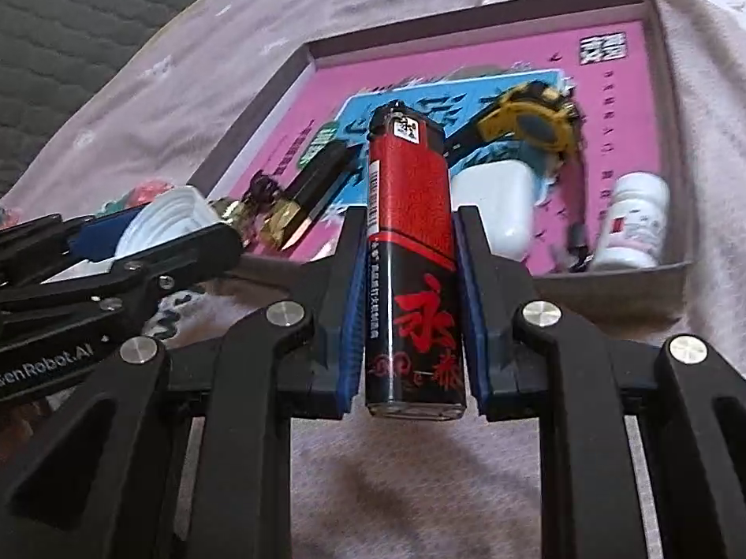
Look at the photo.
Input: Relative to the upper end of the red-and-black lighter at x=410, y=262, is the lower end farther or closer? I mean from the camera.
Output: closer
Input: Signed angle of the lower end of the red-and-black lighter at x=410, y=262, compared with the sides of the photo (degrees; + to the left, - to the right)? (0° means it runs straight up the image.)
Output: -2
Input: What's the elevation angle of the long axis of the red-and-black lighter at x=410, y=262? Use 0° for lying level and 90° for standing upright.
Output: 12°
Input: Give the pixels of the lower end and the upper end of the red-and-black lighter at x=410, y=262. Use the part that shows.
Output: x=415, y=421 and x=405, y=100
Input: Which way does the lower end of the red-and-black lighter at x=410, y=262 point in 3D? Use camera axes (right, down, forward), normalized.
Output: (-0.01, 0.94, -0.33)
